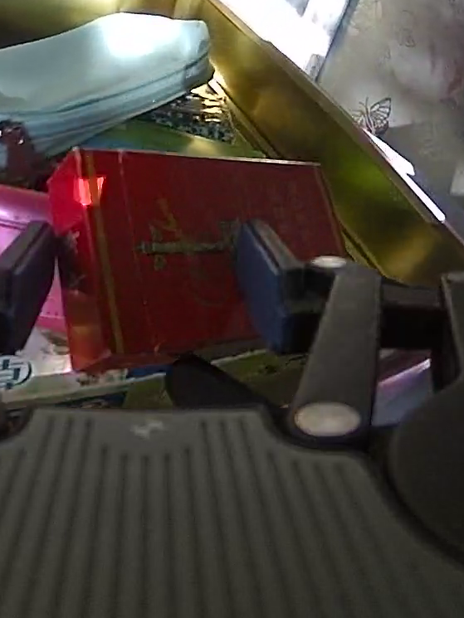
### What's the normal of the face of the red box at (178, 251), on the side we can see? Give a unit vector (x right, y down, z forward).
x=0.59, y=-0.19, z=-0.79

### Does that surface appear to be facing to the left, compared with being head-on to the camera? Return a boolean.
false

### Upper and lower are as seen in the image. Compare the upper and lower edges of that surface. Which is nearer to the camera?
the lower edge

